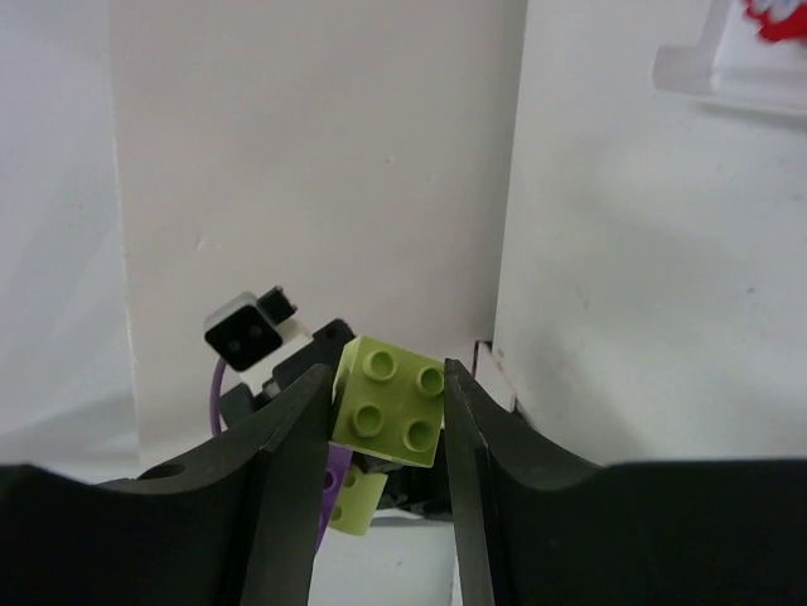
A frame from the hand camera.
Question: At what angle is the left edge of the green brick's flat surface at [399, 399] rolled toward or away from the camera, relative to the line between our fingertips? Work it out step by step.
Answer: Normal (right, down, forward): (0.27, -0.23, -0.94)
Line between the fingertips: (1.00, -0.01, -0.01)
Result: 17° toward

